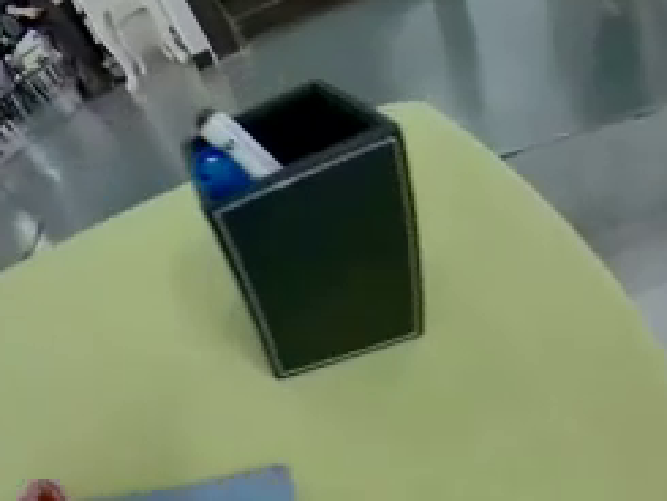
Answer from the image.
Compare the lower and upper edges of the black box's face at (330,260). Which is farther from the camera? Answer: lower
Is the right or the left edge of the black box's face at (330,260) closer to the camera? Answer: left
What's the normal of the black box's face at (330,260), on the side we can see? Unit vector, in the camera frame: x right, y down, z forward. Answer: x=0.32, y=0.54, z=-0.78
